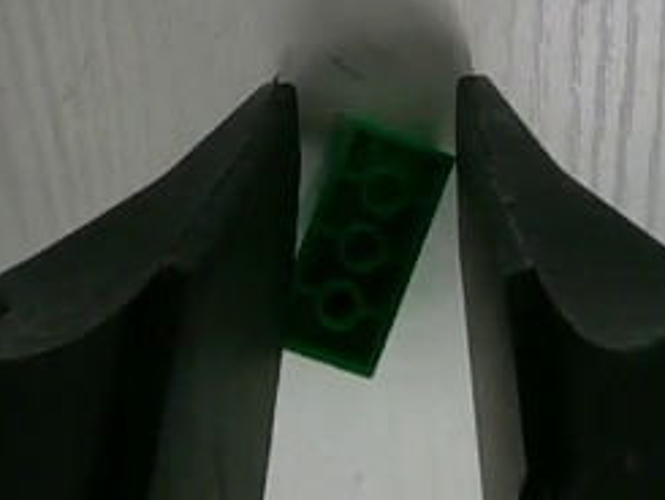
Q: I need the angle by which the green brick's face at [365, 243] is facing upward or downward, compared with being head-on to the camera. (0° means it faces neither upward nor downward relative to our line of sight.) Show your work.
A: Normal (right, down, forward): x=0.07, y=0.27, z=-0.96
Result: down by 16°
